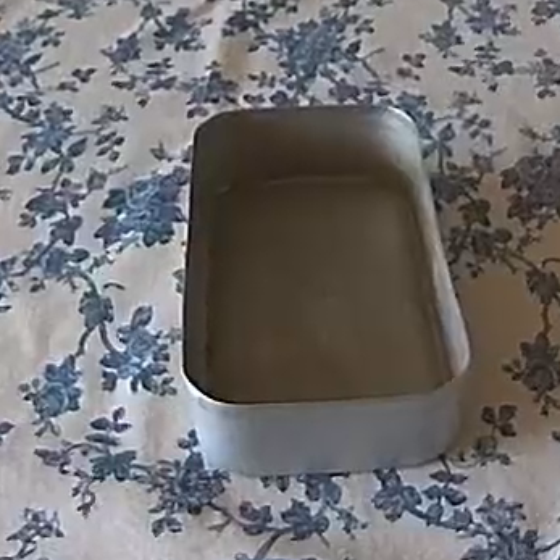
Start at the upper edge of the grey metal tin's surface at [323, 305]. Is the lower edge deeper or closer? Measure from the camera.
Closer.
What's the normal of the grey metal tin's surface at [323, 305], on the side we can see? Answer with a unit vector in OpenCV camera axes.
[-0.04, -0.70, -0.72]
